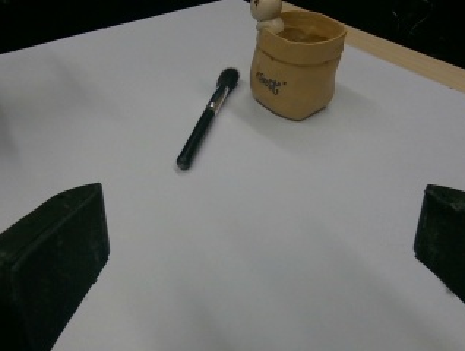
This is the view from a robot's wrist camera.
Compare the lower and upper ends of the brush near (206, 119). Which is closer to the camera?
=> Lower
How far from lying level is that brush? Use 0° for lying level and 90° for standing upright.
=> 1 degree
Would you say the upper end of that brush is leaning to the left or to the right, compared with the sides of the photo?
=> Right
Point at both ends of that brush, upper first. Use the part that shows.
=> (234, 68) and (180, 168)
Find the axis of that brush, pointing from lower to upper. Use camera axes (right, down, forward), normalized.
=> x=0.27, y=-0.70, z=0.66
